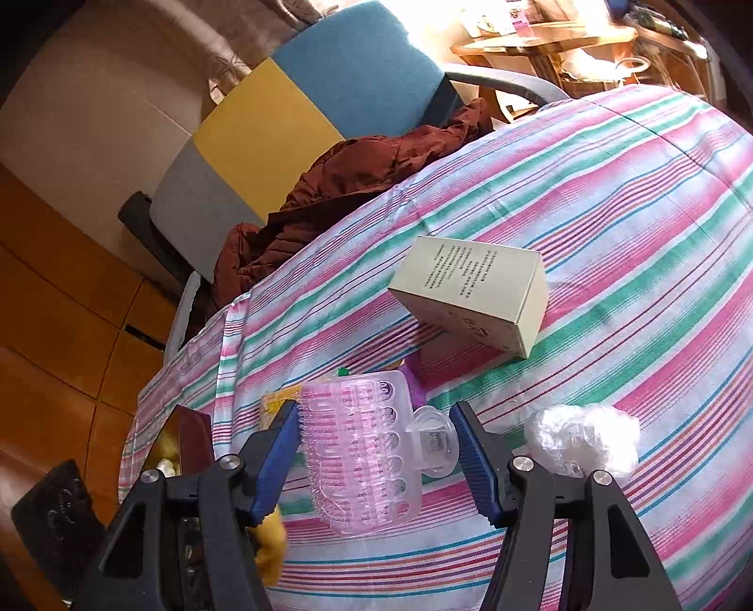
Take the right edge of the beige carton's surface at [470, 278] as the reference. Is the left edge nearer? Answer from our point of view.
Nope.
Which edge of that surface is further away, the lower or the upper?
Upper.
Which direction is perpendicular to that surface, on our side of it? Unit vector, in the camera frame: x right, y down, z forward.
(-0.54, -0.50, -0.67)
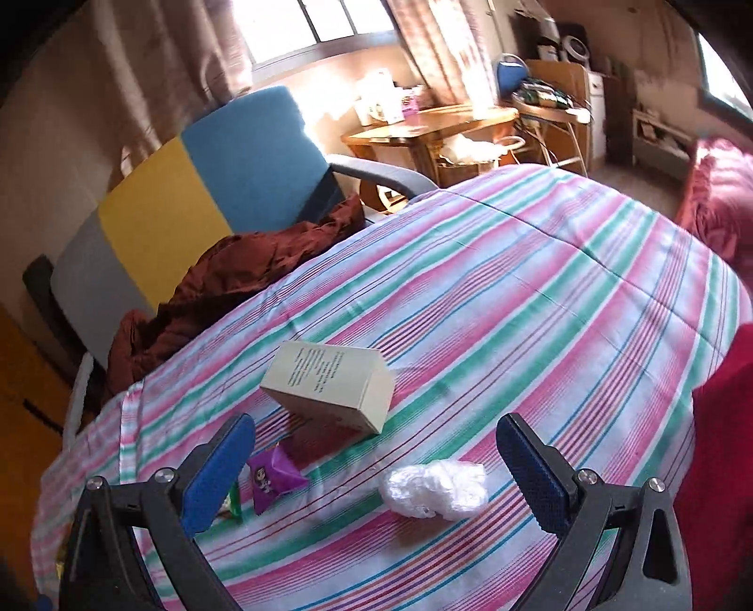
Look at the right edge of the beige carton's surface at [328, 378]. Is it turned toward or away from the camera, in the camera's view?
Toward.
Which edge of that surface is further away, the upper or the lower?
Upper.
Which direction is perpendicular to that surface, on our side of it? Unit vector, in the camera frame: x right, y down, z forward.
(-0.29, -0.69, -0.67)
